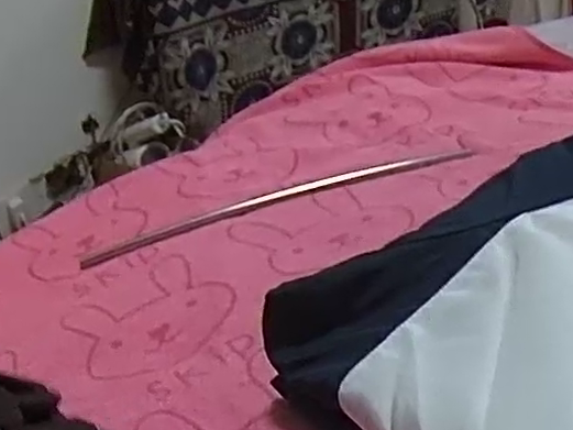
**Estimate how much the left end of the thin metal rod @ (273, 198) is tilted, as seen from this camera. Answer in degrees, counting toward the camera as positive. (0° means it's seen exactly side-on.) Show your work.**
Ends: left (80, 265); right (473, 152)
Axis, right to left (right, down, forward): [-0.97, 0.23, -0.11]
Result: 6

